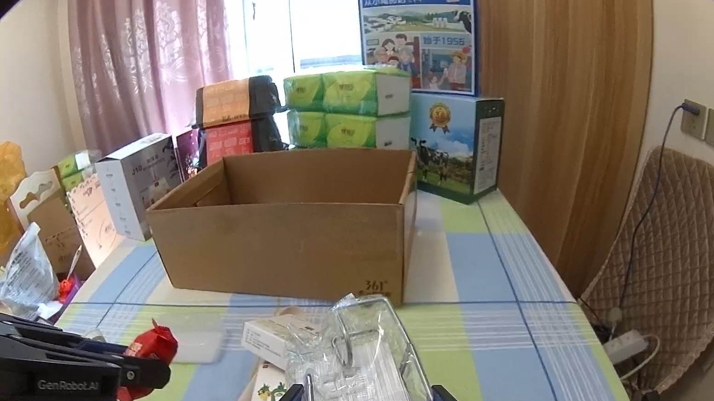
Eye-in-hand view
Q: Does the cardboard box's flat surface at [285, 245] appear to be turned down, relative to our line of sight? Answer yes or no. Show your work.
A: Normal (right, down, forward): (-0.20, 0.42, -0.88)
Result: Yes.
